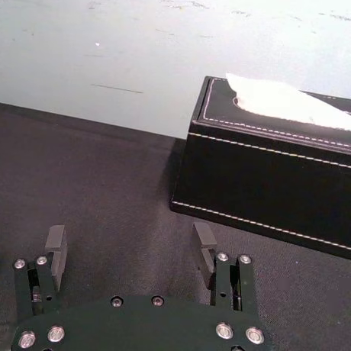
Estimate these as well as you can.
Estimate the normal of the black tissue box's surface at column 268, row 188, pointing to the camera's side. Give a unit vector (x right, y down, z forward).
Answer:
[-0.18, 0.56, -0.81]
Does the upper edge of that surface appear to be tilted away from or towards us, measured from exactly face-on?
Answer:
towards
